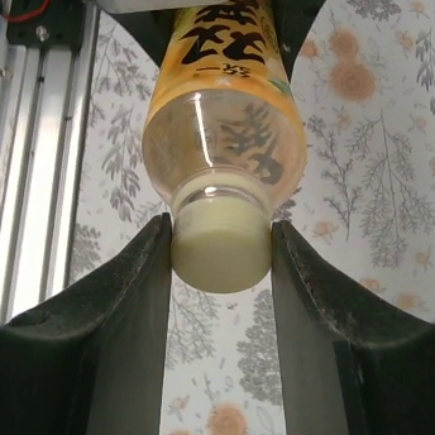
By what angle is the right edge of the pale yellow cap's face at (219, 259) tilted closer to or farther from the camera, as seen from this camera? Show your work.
Normal (right, down, forward): [0.02, 0.57, -0.82]
Result: 2 degrees farther.
